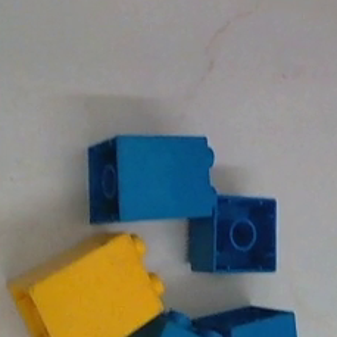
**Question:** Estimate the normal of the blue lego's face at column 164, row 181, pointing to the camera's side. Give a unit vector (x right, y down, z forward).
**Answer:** [0.45, -0.10, -0.89]

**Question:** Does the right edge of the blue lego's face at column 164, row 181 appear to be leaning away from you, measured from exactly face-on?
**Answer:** yes

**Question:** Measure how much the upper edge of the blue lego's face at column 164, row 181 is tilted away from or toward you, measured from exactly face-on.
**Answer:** 5 degrees away

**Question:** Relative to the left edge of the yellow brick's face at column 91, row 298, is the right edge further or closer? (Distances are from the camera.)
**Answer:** further

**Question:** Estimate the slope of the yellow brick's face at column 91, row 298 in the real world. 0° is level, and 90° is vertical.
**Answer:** 0 degrees

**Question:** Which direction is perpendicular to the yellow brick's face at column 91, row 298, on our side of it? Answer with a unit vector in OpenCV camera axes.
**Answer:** [0.44, -0.10, -0.89]

